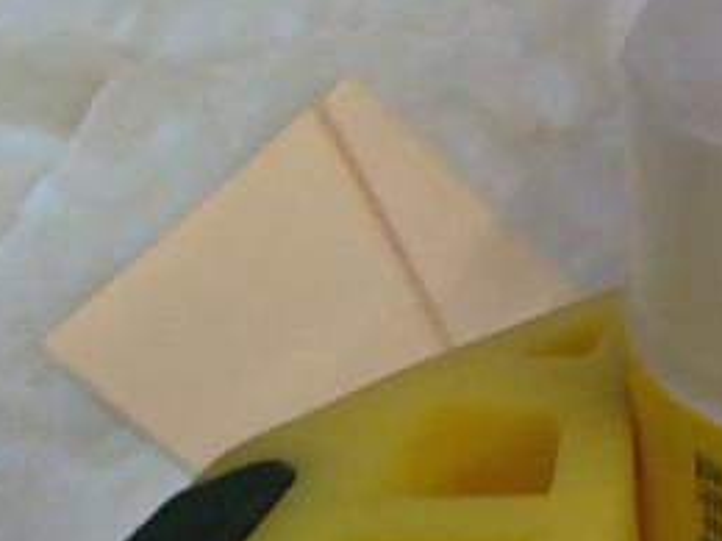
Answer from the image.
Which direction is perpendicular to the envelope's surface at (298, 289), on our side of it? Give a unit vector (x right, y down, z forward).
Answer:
x=0.37, y=-0.31, z=-0.87
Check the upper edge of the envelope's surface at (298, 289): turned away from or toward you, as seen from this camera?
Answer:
away from me
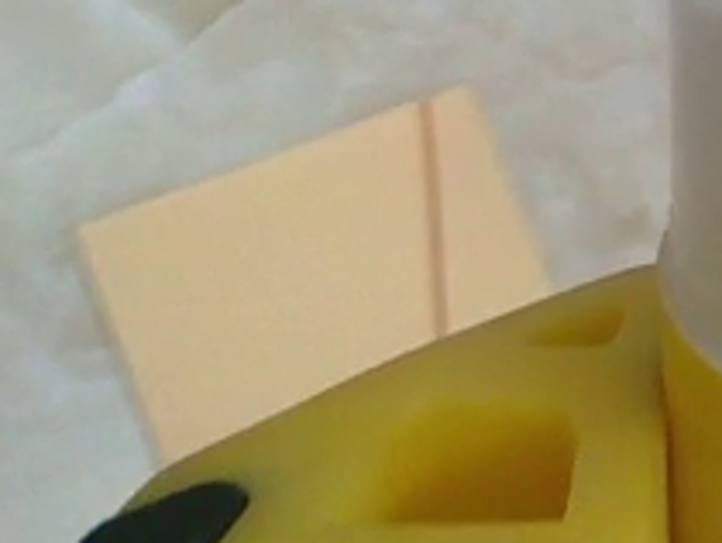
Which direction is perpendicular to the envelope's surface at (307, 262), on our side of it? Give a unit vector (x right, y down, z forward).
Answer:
x=0.43, y=-0.18, z=-0.88
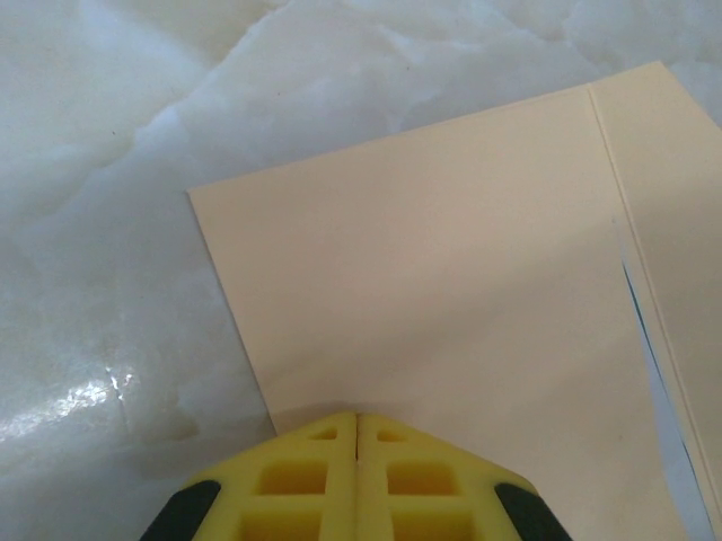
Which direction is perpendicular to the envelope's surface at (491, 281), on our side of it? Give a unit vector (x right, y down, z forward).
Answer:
x=0.32, y=-0.07, z=-0.94
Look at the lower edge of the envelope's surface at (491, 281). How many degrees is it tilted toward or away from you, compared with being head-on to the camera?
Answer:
toward me by 4 degrees
